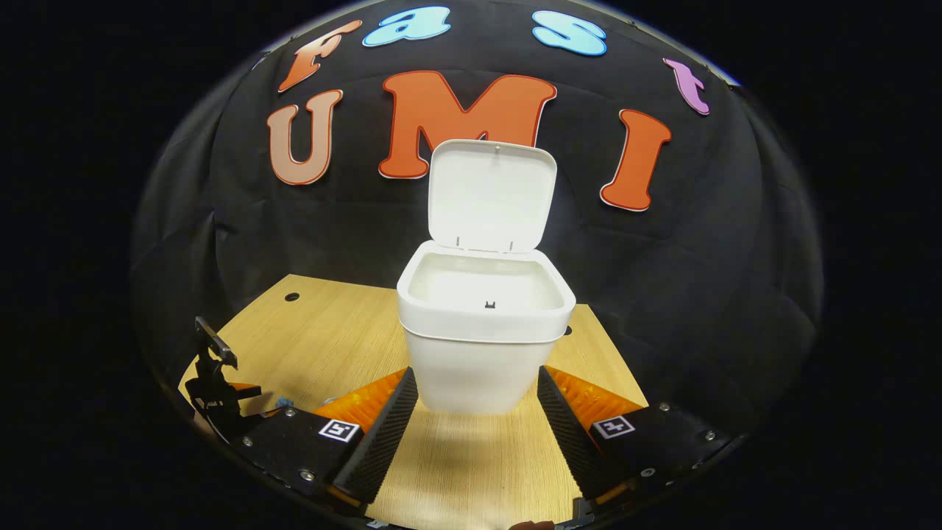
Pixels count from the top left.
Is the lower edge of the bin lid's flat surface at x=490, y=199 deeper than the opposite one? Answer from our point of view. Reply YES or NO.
YES

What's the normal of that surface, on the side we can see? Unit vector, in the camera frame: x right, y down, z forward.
[-0.06, 0.45, -0.89]

